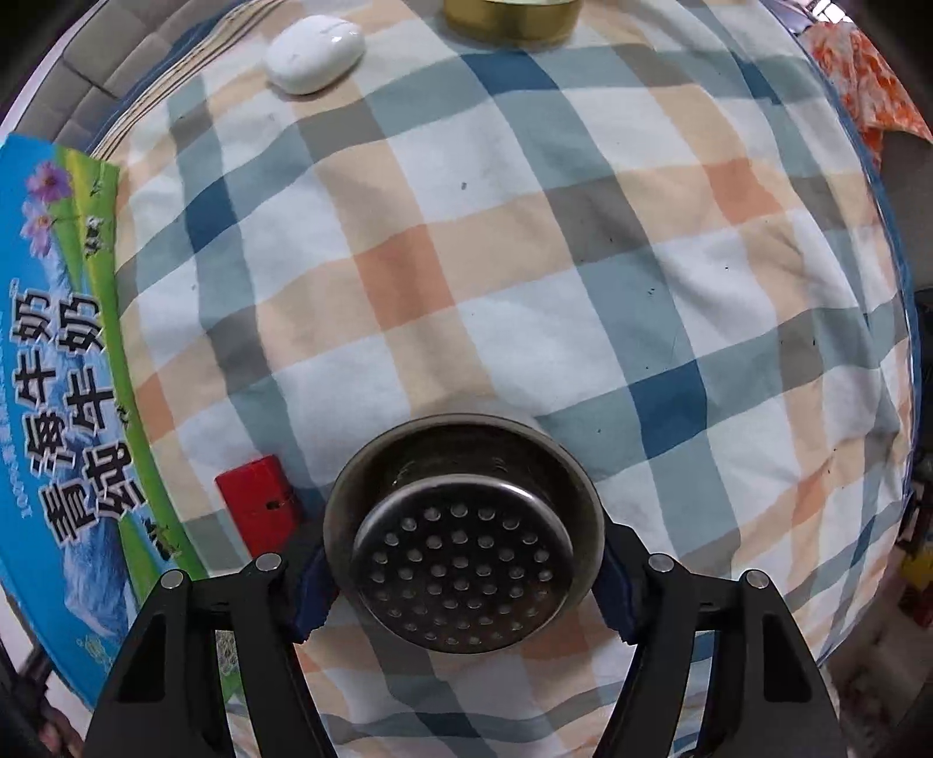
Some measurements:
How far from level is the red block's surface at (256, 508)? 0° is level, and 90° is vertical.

4°

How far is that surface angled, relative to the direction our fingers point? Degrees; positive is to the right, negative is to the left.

-3

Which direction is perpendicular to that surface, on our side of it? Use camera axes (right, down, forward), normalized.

[-0.05, 0.02, -1.00]

